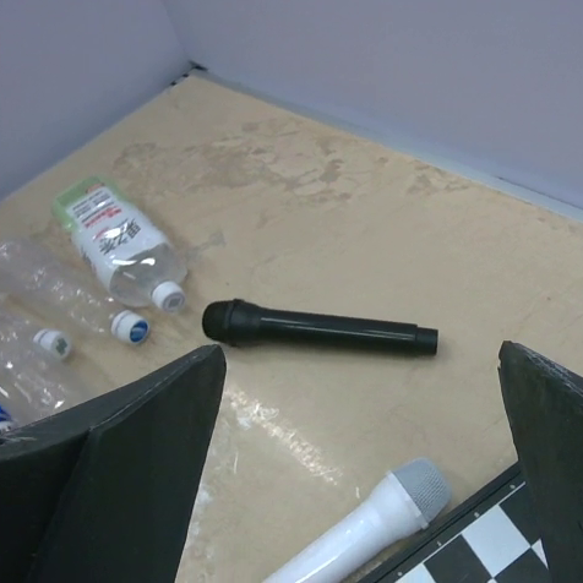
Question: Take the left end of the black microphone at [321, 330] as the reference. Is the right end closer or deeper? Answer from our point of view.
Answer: Closer.

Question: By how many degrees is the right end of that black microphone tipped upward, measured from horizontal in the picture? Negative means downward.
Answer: -5

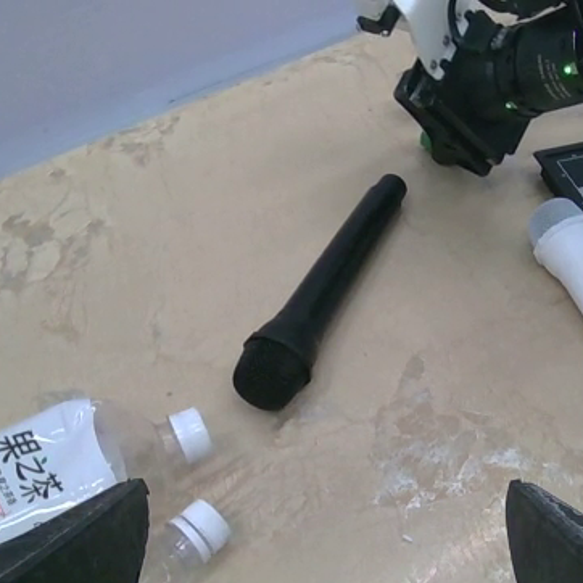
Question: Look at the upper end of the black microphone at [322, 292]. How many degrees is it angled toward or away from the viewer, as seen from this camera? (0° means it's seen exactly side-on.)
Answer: Away by 43°.

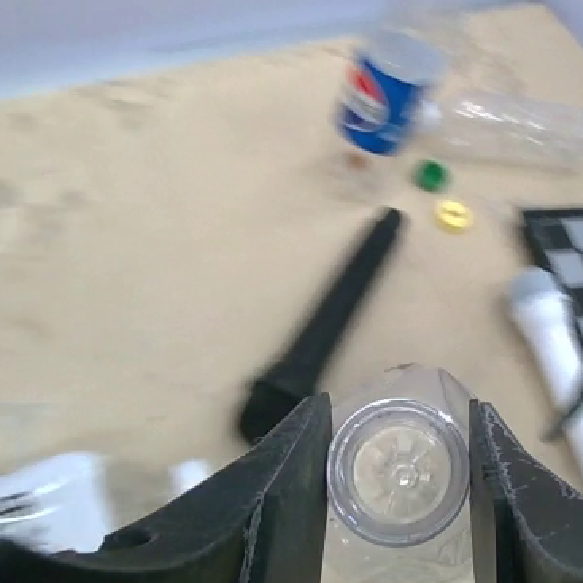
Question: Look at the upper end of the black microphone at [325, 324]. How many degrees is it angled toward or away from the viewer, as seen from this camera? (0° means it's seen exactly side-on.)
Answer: Away by 39°.

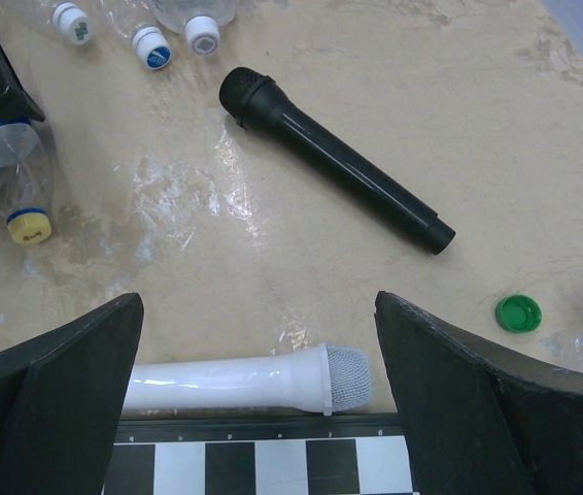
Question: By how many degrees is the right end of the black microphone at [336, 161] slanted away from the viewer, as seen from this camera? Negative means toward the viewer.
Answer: -7

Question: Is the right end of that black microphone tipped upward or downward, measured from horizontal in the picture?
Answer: Down.

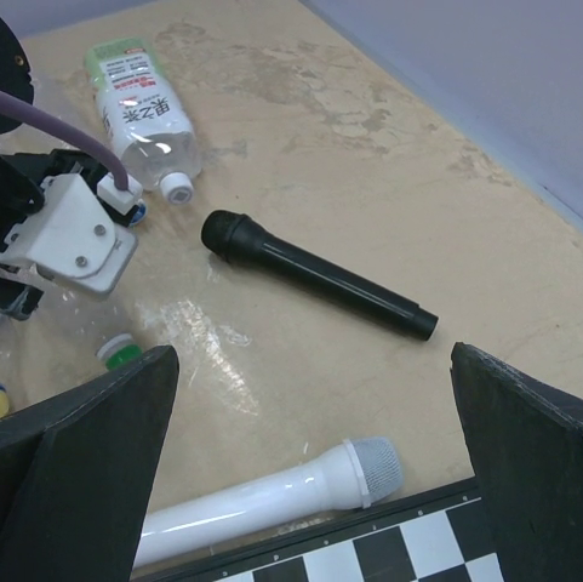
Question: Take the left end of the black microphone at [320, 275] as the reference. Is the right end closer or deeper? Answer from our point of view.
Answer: Closer.

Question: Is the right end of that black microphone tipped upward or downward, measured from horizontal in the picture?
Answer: Down.

